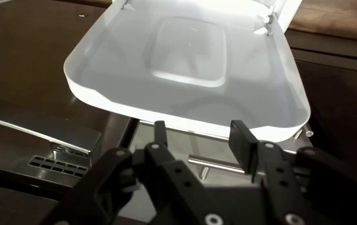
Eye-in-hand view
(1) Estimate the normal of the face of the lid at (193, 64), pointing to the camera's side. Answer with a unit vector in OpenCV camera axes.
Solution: [0.17, -0.67, -0.72]
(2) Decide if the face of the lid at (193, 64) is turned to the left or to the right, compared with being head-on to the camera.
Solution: Right.
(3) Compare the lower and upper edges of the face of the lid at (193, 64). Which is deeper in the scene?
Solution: Upper.
